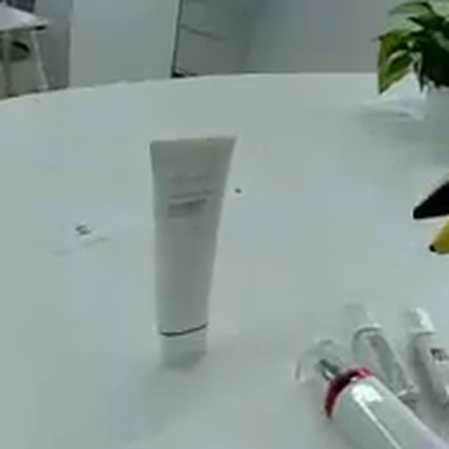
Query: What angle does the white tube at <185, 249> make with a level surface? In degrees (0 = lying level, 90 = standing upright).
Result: 87 degrees
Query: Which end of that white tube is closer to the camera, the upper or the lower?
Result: upper
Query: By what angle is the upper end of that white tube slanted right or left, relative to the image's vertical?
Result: right by 3 degrees
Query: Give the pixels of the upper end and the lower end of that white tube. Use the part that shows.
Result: <193, 133> and <181, 365>
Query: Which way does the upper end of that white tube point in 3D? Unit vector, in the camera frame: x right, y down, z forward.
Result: x=0.09, y=-0.89, z=-0.44
